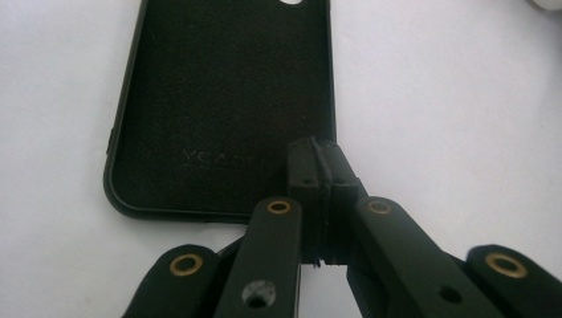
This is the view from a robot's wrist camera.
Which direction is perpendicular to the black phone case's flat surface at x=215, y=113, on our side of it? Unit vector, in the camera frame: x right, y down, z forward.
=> [0.30, -0.30, -0.91]
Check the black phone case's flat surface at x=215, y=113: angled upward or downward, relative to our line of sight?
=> Up
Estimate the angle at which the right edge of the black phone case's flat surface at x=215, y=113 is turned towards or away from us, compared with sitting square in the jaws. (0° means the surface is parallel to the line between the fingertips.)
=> Away by 17°
